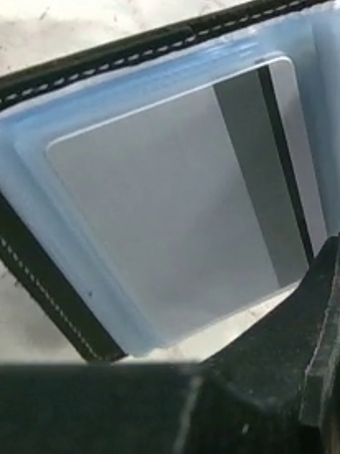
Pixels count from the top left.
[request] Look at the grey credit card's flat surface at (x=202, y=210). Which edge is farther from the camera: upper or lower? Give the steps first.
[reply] Normal (right, down, forward): x=0.26, y=0.62, z=-0.74
Result: lower
